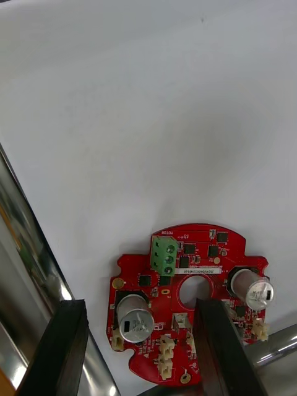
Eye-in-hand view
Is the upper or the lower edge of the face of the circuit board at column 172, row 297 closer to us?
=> the upper edge
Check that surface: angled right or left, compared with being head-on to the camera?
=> right
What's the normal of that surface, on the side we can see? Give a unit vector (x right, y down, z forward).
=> [0.23, 0.08, -0.97]
